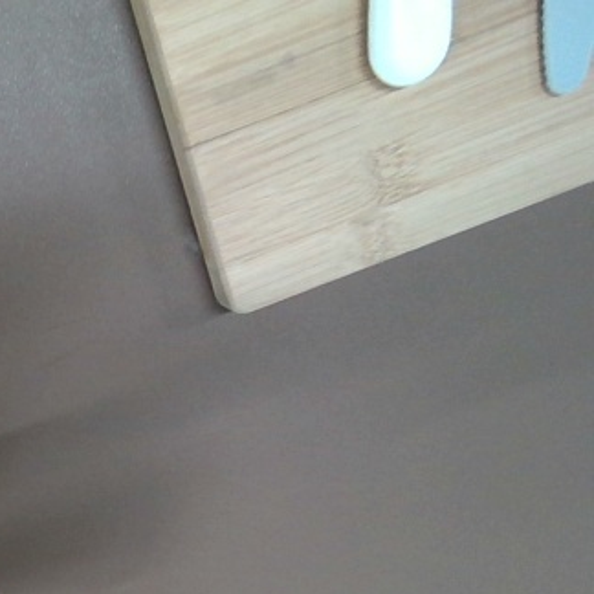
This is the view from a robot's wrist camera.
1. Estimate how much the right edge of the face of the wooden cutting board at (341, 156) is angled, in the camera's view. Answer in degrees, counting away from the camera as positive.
26
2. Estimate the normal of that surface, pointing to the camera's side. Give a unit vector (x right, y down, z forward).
[0.40, 0.19, -0.90]
